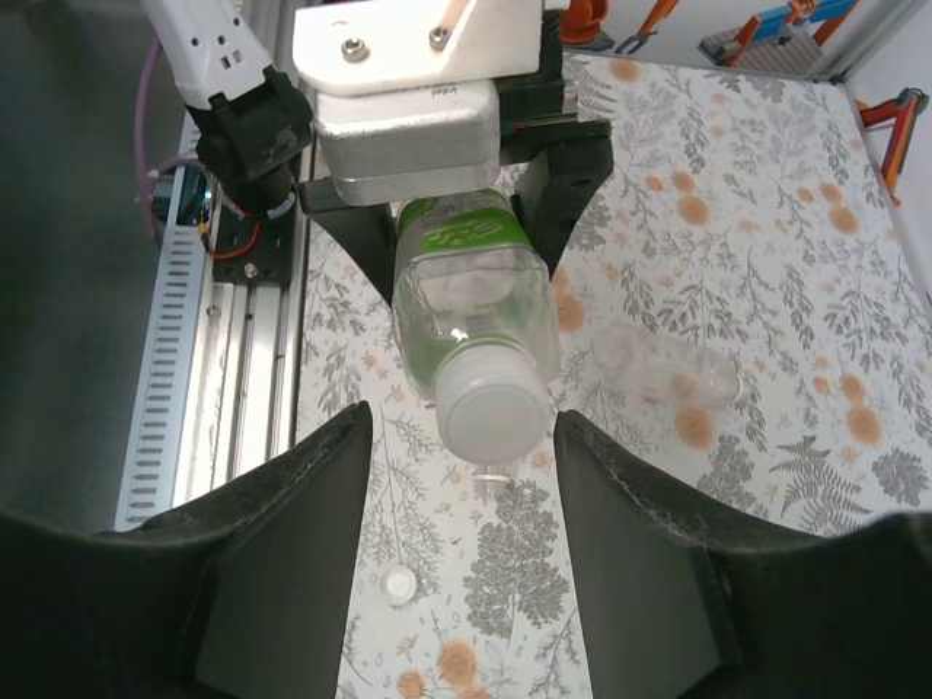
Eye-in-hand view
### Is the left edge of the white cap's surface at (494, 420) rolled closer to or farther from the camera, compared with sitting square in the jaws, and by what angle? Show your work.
Normal (right, down, forward): [0.08, 0.49, -0.87]
Line between the fingertips: [1.00, 0.00, -0.01]
Result: 5 deg closer.

